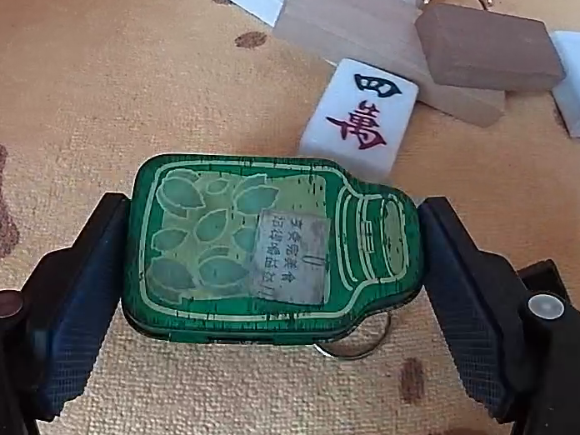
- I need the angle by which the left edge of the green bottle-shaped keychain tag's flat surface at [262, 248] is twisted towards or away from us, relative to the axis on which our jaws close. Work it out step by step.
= Normal (right, down, forward): [0.08, -0.37, -0.93]
Line between the fingertips: [1.00, 0.00, 0.05]
Result: 2° towards us
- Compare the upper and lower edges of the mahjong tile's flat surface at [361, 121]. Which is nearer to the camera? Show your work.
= Normal (right, down, forward): [0.11, -0.44, -0.89]
Result: the lower edge
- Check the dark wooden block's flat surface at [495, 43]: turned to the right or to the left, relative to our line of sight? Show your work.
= Normal (right, down, forward): [0.31, -0.22, -0.93]
Result: to the right
